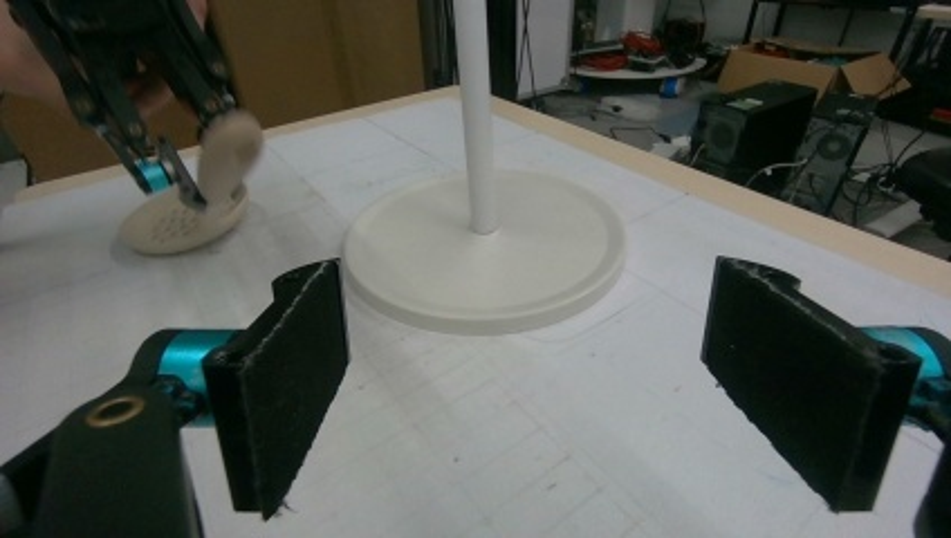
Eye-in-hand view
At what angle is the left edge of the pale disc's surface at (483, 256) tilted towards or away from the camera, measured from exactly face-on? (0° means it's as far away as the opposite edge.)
3 degrees away
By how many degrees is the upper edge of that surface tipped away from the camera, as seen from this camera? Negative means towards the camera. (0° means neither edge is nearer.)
56
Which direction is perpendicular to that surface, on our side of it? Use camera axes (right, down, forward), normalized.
(-0.04, -0.81, -0.58)
